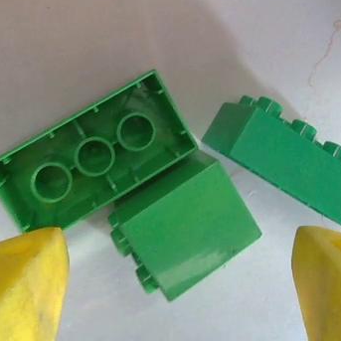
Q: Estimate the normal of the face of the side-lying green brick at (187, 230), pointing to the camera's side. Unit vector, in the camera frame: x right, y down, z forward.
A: [0.22, 0.22, -0.95]
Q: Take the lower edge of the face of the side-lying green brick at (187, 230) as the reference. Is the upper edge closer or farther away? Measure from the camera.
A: Closer.
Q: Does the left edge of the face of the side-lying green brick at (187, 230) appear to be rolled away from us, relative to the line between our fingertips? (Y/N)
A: N
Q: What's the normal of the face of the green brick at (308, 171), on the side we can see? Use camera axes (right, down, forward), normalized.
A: [0.22, 0.24, -0.95]
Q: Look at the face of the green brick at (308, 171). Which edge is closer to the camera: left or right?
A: Left.
